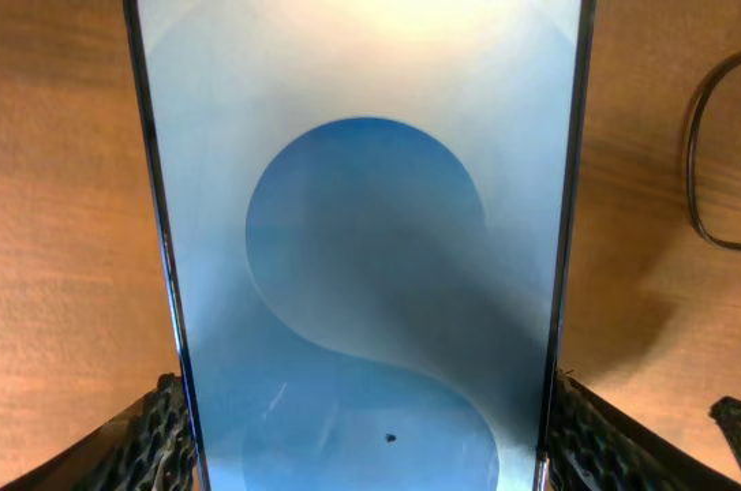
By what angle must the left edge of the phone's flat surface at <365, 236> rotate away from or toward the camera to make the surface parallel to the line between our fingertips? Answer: Turn it away from the camera by 2 degrees.
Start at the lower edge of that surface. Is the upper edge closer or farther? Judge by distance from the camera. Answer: Closer.
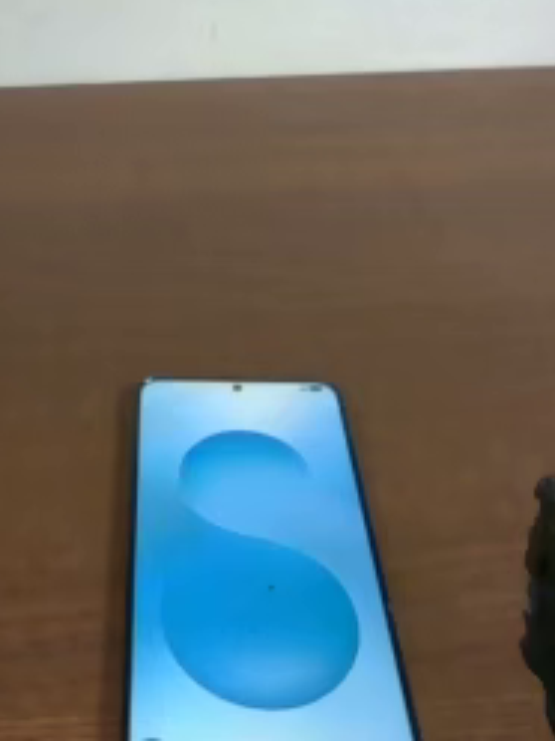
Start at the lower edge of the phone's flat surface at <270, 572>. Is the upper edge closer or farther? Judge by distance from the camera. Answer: Farther.
